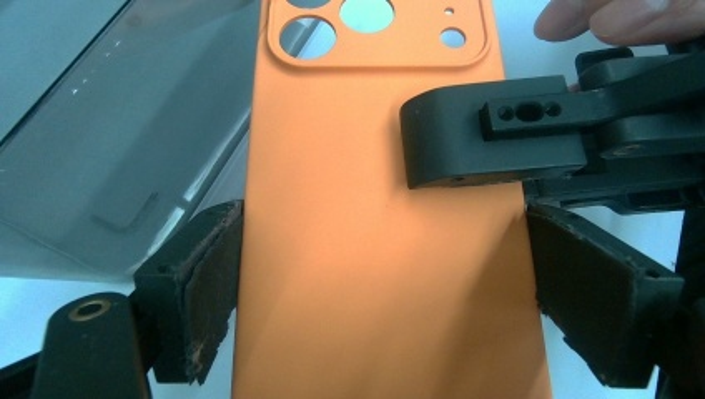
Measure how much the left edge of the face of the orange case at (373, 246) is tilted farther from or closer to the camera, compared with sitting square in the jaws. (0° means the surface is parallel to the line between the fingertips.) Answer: 1° farther.
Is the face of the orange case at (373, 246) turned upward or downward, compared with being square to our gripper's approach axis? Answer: Up.
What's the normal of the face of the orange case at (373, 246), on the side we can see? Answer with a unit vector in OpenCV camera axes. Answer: x=-0.01, y=-0.20, z=-0.98
